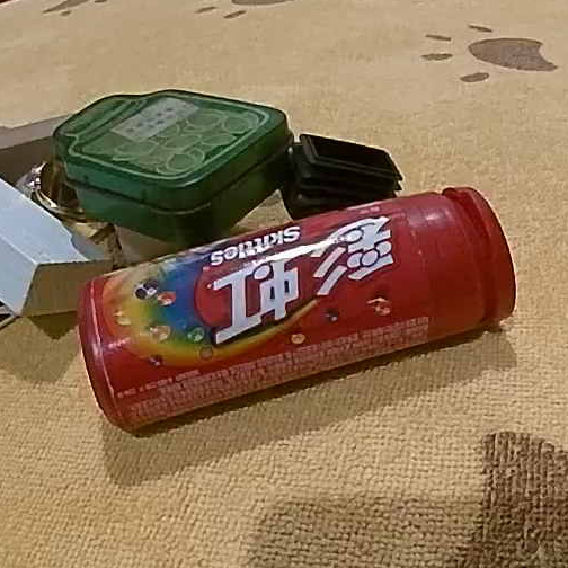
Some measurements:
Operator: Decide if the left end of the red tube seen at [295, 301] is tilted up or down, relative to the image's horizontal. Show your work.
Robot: Ends: left [87, 371]; right [507, 242]
Result: down
